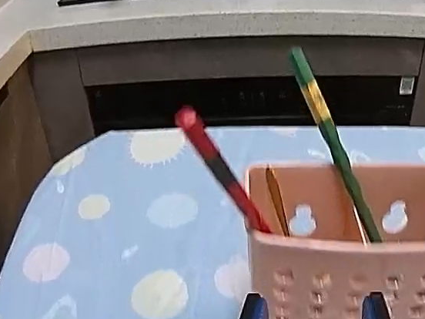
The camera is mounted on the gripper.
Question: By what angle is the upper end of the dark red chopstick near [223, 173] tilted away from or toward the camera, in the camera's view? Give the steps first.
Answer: Ends: upper [180, 109]; lower [267, 236]
Axis, lower to upper (right, down, forward): x=-0.40, y=-0.58, z=-0.71
Result: toward by 49 degrees

